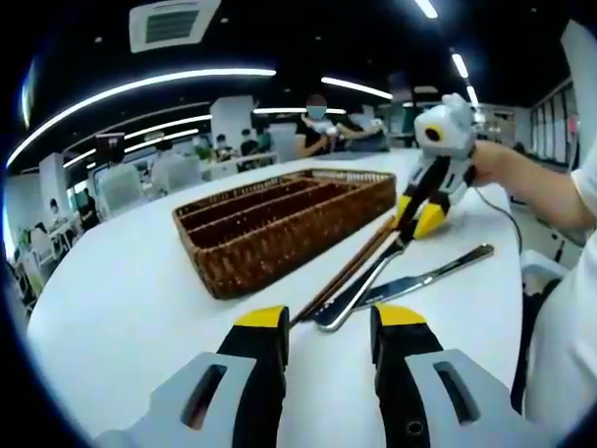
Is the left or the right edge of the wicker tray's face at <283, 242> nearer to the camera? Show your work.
Normal (right, down, forward): [0.60, 0.13, -0.79]
Result: left
